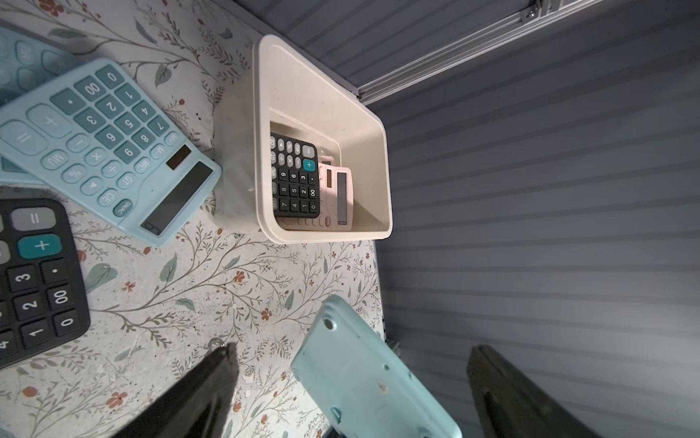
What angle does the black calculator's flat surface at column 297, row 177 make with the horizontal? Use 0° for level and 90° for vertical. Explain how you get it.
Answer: Normal (right, down, forward): x=0.65, y=-0.16, z=-0.74
Up: x=0.82, y=-0.11, z=-0.57
Result: 14°
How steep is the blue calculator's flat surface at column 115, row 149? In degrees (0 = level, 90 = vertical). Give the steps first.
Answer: Normal (right, down, forward): x=0.86, y=-0.04, z=-0.51
Up: x=0.82, y=-0.11, z=-0.57
Result: 6°
